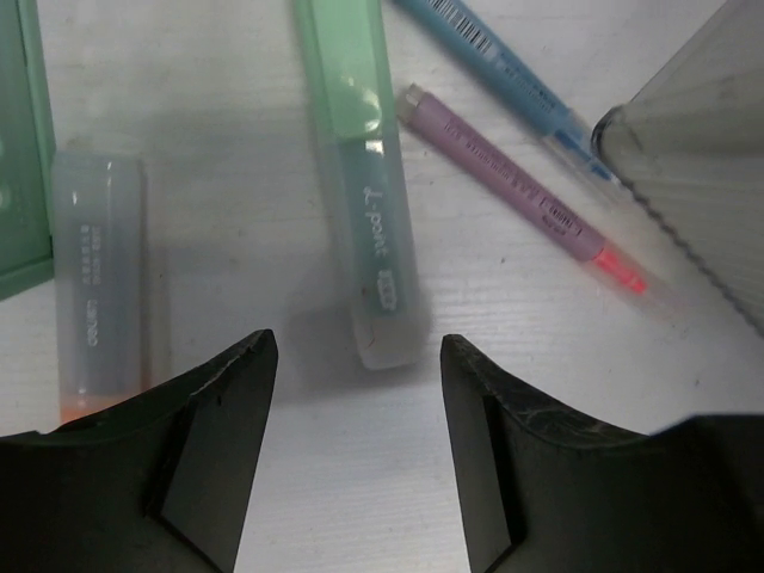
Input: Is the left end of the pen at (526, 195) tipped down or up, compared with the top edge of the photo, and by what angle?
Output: 39° up
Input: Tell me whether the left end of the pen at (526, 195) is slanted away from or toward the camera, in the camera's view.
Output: toward
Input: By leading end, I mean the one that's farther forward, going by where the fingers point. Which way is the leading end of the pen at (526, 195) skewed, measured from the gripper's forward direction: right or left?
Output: left
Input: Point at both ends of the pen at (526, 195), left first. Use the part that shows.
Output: (401, 95) and (661, 305)
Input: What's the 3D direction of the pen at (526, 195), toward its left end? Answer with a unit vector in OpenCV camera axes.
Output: (-0.80, -0.55, -0.23)
